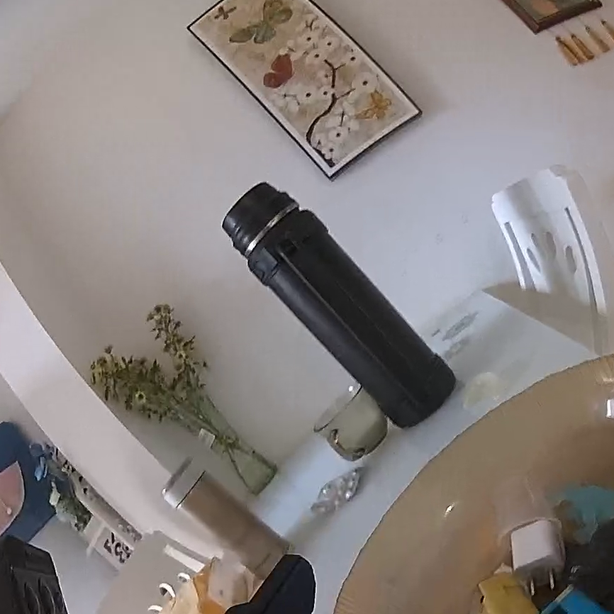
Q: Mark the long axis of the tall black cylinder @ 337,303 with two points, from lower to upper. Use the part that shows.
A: 434,411 and 242,196
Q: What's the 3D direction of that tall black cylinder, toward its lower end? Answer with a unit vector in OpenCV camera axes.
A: (0.67, 0.74, -0.07)
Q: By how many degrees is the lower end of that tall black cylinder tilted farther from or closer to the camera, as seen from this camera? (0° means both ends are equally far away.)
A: Closer by 2°.
